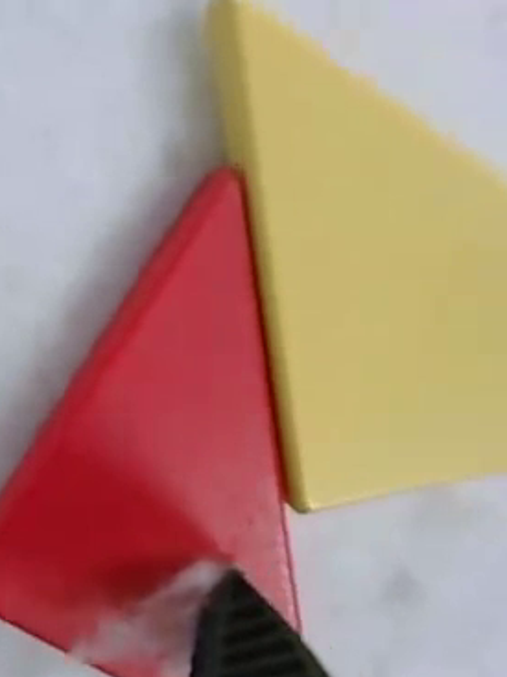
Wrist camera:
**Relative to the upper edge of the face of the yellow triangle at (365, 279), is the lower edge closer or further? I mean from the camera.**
further

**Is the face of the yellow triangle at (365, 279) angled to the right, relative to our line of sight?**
yes

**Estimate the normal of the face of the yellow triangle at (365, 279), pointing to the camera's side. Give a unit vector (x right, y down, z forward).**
(0.34, 0.25, -0.91)

